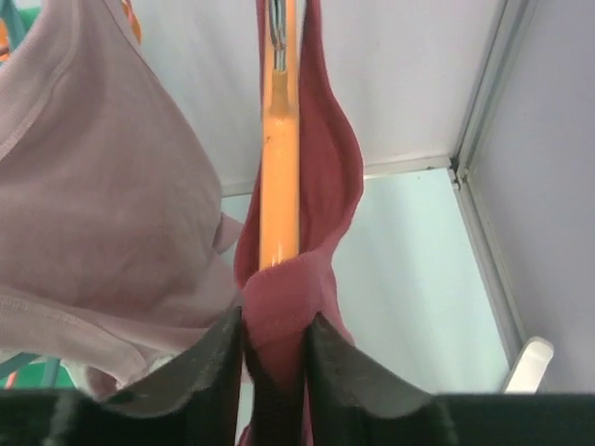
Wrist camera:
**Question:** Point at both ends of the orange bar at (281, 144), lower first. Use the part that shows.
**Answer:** (279, 268) and (282, 0)

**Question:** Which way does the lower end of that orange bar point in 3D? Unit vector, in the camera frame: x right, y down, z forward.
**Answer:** [0.00, 0.96, -0.27]

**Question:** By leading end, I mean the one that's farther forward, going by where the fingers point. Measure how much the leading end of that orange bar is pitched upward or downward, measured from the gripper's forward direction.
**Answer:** 29 degrees upward

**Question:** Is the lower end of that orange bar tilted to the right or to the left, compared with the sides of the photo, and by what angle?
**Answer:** 1 degree to the left

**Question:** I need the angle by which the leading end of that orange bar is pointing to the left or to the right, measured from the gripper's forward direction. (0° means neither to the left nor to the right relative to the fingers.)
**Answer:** 1 degree to the right

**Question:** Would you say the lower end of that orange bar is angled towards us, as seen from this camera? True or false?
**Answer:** true

